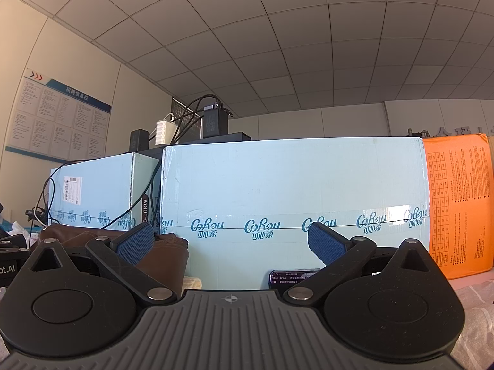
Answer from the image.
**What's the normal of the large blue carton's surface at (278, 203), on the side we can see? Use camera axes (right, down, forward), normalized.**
(-0.14, -0.13, -0.98)

